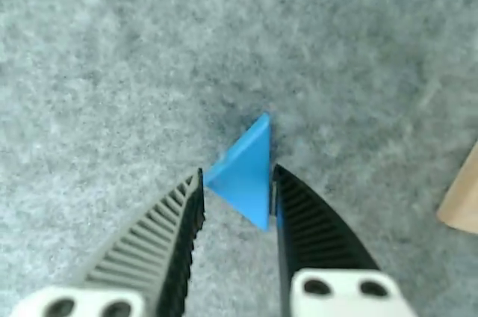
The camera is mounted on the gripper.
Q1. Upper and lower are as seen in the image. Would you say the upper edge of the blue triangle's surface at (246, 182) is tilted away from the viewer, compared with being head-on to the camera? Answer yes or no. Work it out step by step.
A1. Normal (right, down, forward): [-0.05, 0.44, -0.90]
Result: No

